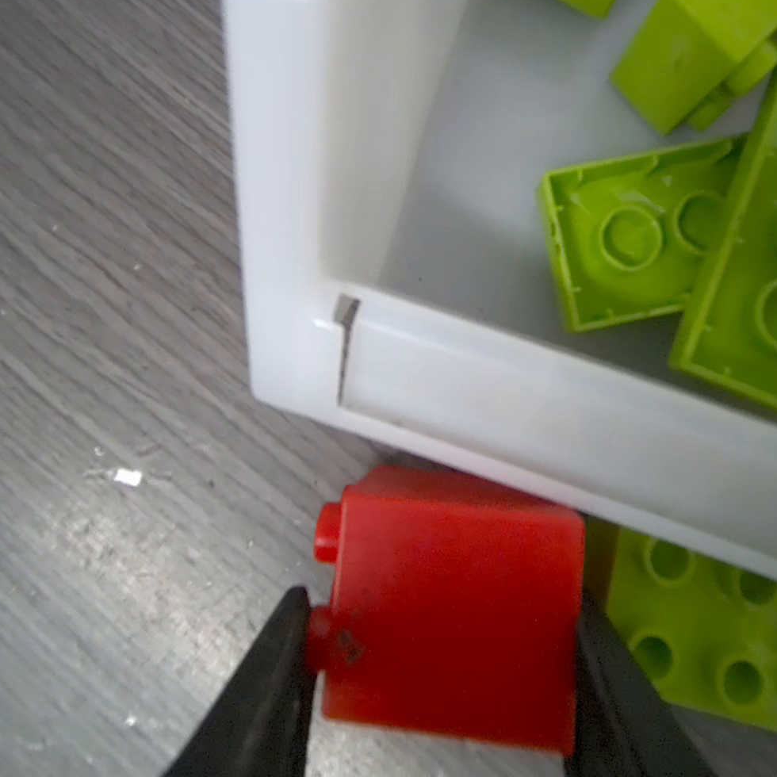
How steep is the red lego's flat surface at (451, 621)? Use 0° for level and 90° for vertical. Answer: 2 degrees.
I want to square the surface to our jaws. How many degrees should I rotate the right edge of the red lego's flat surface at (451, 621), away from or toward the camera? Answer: Turn it away from the camera by 1 degree.
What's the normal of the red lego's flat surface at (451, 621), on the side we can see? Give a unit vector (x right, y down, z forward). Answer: x=-0.10, y=-0.01, z=-1.00
